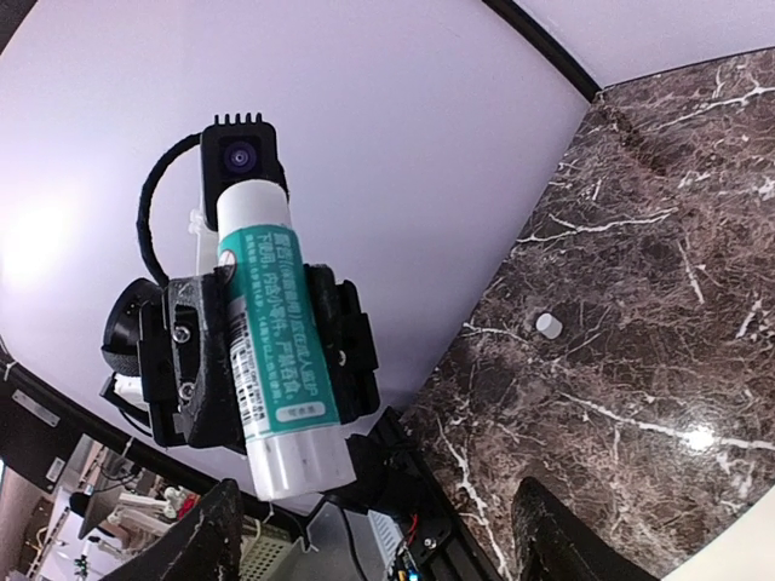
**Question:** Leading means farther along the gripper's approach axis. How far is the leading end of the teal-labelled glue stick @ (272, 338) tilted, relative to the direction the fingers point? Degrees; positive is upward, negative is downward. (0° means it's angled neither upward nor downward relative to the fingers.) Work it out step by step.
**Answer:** Ends: upper (250, 180); lower (306, 494)
Axis, lower to upper (right, down, forward): x=-0.25, y=-0.91, z=0.33
Fingers: x=-0.02, y=-0.43, z=0.90
Result: 44

